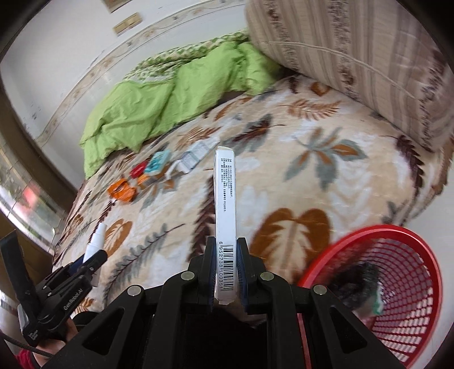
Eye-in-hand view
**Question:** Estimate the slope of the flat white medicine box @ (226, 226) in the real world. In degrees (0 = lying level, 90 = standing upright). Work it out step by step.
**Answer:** Ends: upper (224, 145); lower (228, 305)
Axis, lower to upper (right, down, forward): (-0.03, -0.97, 0.26)
Up: (-0.37, -0.66, -0.65)
Result: 29°

